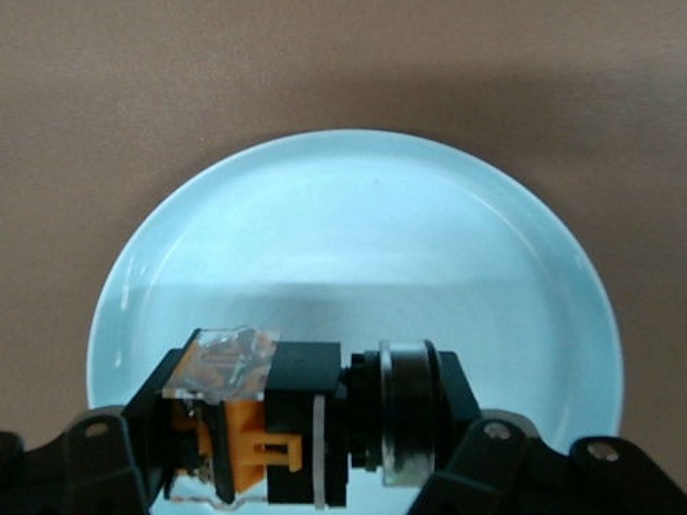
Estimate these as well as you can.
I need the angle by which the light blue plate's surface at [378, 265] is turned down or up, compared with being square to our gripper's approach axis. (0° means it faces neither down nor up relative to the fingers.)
7 degrees down.
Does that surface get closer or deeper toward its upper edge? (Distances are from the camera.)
Closer.
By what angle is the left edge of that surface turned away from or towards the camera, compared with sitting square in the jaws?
3 degrees away.
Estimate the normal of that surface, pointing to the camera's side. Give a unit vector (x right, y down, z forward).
[-0.05, 0.34, -0.94]
